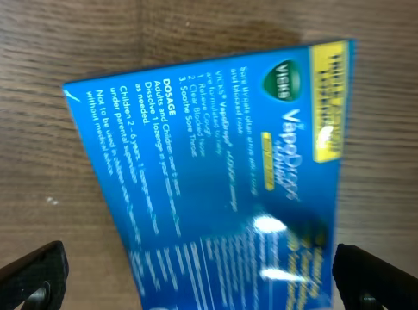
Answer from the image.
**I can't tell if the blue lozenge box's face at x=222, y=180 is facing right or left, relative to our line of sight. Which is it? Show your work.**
Normal (right, down, forward): (0.11, 0.38, -0.92)
Result: right

